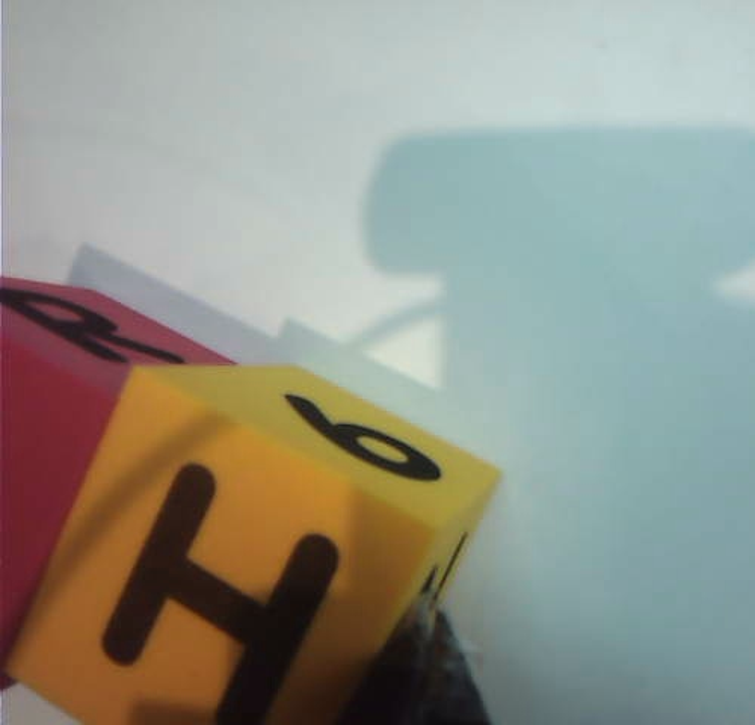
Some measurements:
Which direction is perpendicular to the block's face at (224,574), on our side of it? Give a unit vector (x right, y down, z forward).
x=-0.31, y=-0.02, z=-0.95

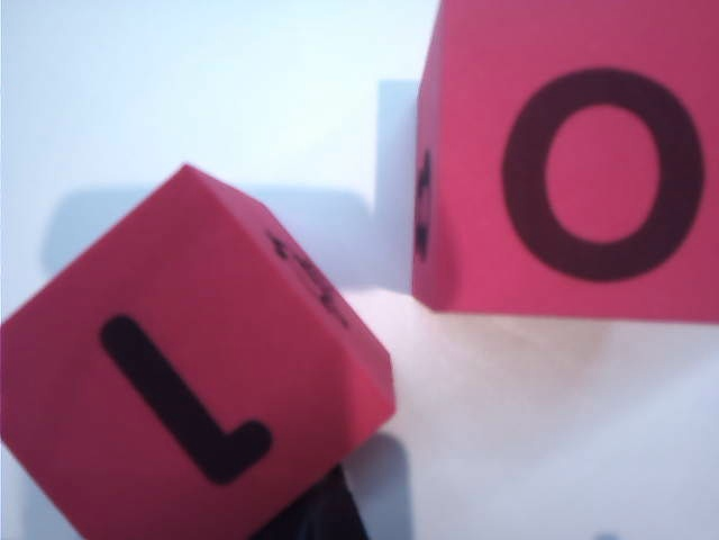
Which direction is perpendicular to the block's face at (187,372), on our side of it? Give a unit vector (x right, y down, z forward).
x=-0.03, y=0.02, z=-1.00

